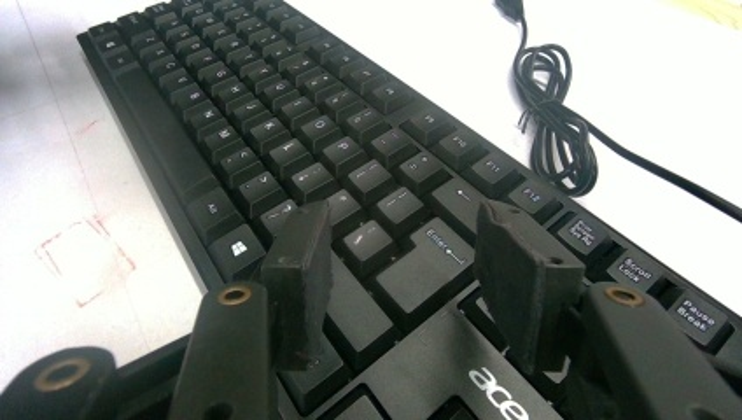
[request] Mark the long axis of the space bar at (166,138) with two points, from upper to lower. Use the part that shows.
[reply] (126,71) and (201,197)
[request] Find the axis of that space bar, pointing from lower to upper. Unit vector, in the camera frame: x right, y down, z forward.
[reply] (-0.59, -0.62, 0.51)
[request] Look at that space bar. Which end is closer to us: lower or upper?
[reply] lower
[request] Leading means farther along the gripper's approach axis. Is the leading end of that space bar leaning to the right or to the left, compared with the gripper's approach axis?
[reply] left
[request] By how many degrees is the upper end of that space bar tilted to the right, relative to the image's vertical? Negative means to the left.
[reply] -31
